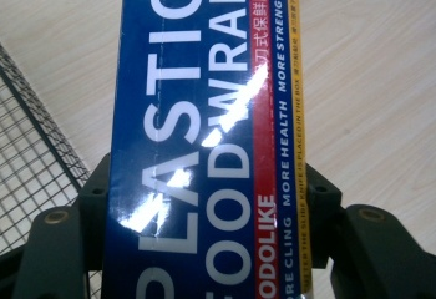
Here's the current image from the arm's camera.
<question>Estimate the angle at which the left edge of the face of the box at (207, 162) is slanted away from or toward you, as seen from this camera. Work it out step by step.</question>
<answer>Normal (right, down, forward): (0.08, -0.20, -0.98)
Result: 2 degrees toward</answer>
